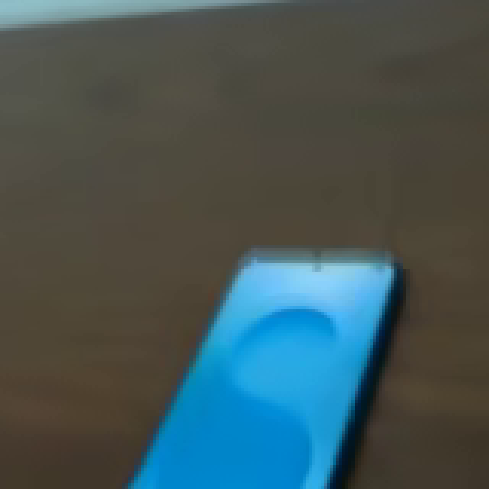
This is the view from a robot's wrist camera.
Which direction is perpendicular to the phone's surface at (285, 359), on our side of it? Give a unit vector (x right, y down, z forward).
(-0.27, -0.75, -0.60)
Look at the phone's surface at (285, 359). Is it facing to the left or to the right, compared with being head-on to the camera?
left
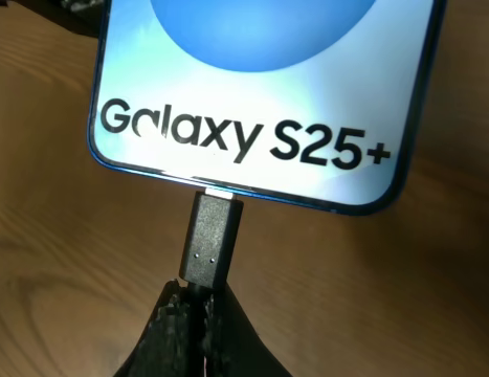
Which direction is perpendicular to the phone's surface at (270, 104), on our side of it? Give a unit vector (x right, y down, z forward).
(-0.07, 0.05, -1.00)
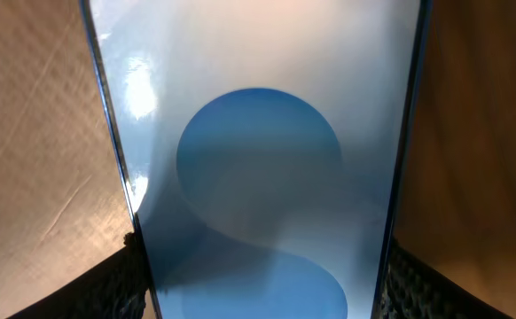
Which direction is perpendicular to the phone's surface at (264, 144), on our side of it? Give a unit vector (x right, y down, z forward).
(-0.02, 0.31, -0.95)
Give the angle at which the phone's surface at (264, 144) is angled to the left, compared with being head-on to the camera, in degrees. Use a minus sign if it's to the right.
0
